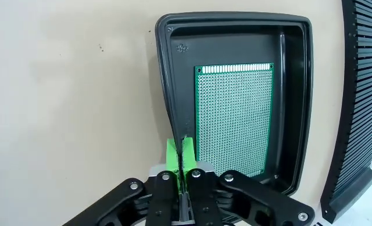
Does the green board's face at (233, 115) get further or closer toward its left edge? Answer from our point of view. closer
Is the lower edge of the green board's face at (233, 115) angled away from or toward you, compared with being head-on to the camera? away from me
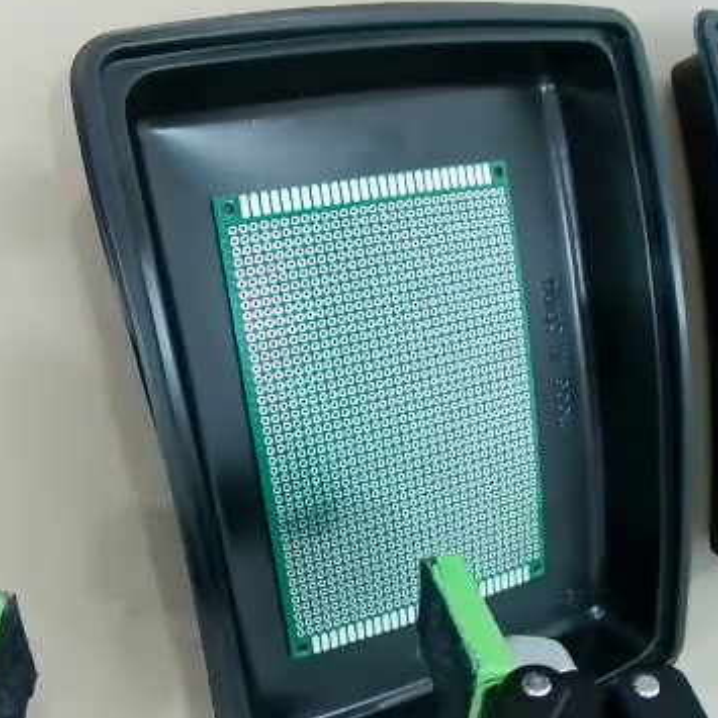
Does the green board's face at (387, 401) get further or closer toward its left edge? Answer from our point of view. closer
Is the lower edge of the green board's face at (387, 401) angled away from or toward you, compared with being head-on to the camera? away from me
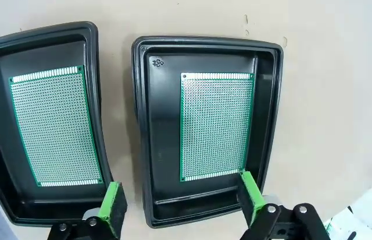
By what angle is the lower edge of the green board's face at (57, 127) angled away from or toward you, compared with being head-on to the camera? away from me by 21 degrees
